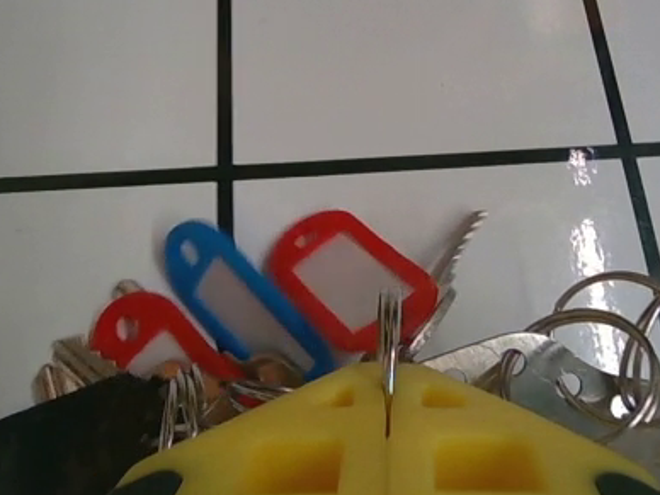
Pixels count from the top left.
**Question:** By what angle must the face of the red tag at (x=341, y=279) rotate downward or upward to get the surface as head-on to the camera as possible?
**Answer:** Turn it down by 11 degrees

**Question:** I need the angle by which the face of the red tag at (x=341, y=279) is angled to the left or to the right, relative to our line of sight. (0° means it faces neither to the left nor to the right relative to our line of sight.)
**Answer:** Right by 2 degrees

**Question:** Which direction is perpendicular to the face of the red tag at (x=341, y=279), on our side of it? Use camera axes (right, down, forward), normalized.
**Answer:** [0.02, -0.24, -0.97]

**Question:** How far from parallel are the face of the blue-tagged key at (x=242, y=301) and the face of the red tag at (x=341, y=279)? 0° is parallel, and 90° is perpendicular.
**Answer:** 1 degree

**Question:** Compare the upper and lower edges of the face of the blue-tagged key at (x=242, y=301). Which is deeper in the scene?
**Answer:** Upper

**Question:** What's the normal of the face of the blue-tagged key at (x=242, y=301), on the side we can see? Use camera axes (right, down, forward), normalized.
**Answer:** [0.01, -0.22, -0.98]

